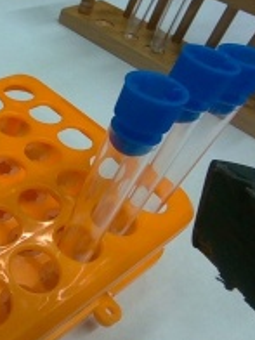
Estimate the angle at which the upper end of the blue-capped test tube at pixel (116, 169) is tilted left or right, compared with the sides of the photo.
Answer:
right by 28 deg
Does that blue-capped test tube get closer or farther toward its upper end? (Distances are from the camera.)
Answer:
closer
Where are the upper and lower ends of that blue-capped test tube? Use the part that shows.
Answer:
(166, 76) and (70, 257)
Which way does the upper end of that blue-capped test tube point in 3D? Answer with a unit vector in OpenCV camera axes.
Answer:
x=0.35, y=-0.66, z=-0.66
